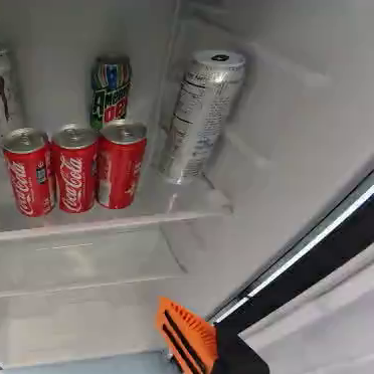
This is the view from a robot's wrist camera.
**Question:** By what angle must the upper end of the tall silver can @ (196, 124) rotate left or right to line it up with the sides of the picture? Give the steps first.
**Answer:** Ends: upper (221, 50); lower (175, 183)
Result: Turn it left by 19°.

